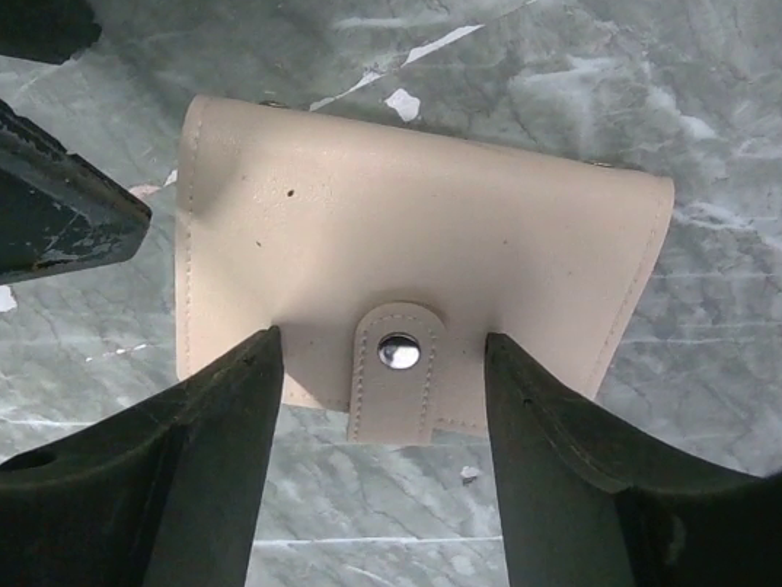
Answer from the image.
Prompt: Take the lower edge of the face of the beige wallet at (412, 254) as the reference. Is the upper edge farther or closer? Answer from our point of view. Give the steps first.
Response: Normal (right, down, forward): (-0.06, 0.46, -0.89)
Result: Closer.

